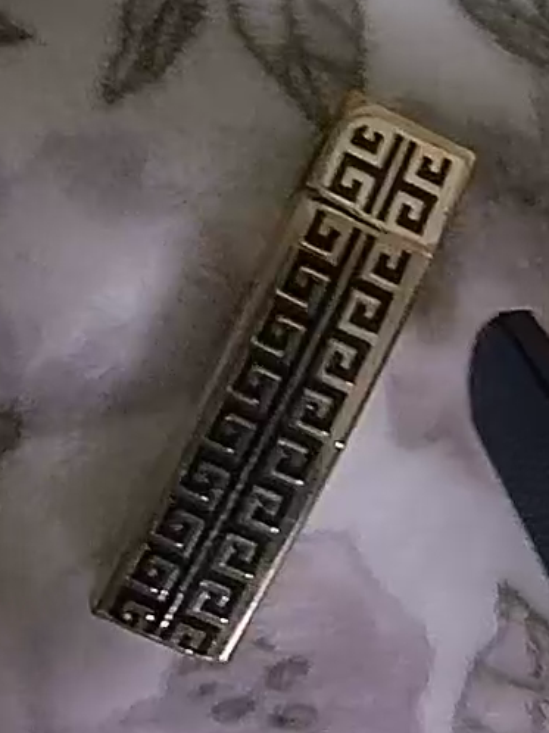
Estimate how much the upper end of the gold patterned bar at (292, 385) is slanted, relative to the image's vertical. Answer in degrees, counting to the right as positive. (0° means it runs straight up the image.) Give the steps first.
Ends: upper (411, 117); lower (157, 644)
Result: 26
